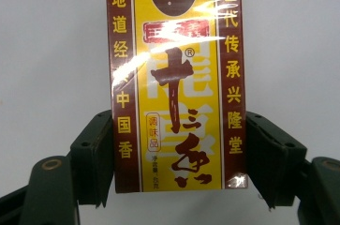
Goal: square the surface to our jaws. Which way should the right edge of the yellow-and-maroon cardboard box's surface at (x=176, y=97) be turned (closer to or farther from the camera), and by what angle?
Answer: turn it farther from the camera by 1°
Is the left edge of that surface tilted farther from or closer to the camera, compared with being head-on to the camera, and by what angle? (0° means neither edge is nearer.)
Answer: closer by 5°
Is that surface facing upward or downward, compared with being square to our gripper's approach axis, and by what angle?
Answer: up by 19°
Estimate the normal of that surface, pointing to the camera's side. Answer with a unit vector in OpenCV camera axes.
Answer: (0.06, -0.03, -1.00)
